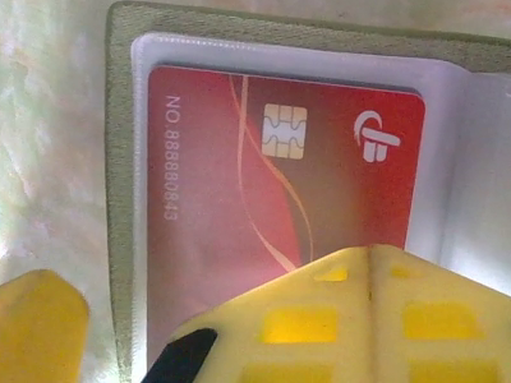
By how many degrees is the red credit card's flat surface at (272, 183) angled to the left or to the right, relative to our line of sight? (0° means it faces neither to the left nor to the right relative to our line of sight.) 18 degrees left
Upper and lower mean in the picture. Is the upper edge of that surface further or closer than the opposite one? closer
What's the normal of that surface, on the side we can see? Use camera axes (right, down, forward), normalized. (-0.31, 0.44, -0.84)
